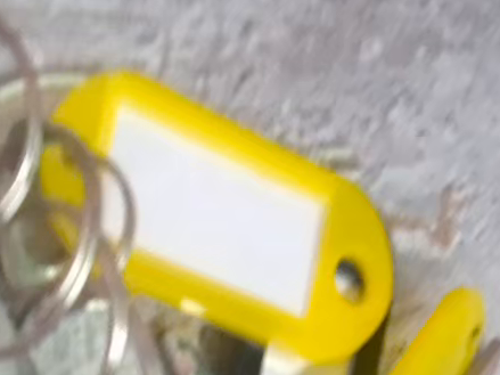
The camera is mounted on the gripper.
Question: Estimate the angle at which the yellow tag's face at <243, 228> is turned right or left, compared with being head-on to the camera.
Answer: right by 30 deg

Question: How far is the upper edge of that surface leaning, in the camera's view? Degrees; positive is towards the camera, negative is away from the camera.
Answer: -18

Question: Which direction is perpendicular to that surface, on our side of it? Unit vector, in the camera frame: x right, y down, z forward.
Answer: x=0.49, y=-0.30, z=-0.82

